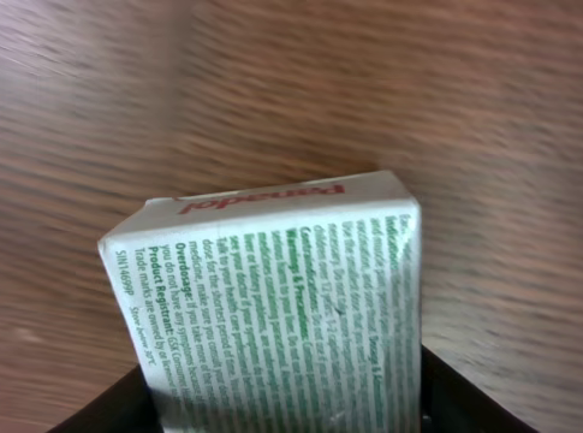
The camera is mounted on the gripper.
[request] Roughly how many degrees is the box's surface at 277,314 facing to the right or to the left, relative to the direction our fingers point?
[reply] 2° right
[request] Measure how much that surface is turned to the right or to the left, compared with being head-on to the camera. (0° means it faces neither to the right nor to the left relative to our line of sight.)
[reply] 2° left
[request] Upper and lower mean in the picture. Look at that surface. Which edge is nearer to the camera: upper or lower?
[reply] upper
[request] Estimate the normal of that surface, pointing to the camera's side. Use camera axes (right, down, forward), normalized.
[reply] x=0.00, y=0.31, z=-0.95
